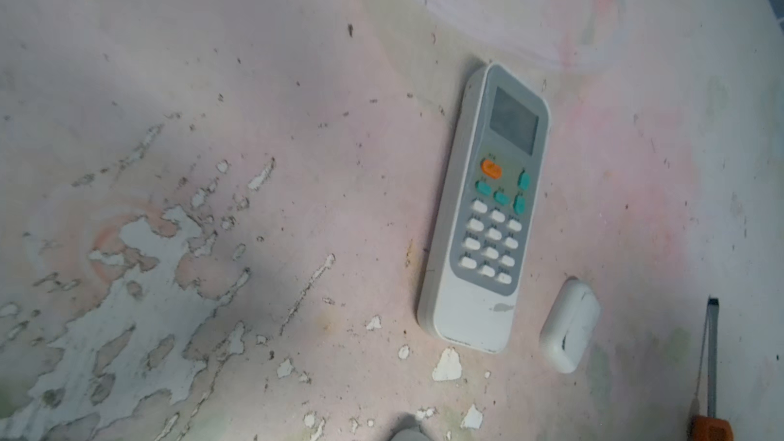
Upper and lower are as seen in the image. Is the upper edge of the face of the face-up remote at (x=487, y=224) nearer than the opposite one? no
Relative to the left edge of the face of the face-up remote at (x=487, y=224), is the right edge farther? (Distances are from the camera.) yes
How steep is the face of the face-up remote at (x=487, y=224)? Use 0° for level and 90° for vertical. 1 deg
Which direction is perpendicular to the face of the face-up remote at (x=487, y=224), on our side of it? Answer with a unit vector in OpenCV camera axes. (0.60, -0.12, -0.79)
